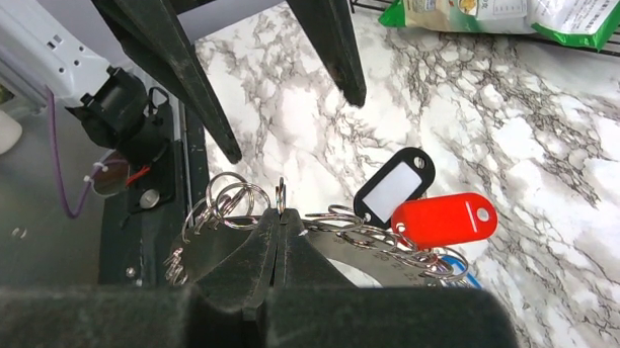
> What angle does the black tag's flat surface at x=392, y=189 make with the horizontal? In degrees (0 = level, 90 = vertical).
30°
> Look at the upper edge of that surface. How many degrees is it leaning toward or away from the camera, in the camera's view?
20° away
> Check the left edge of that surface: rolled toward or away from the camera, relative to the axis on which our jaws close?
Toward
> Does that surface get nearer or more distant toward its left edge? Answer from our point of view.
Nearer
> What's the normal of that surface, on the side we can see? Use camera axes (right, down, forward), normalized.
x=0.18, y=-0.35, z=-0.92
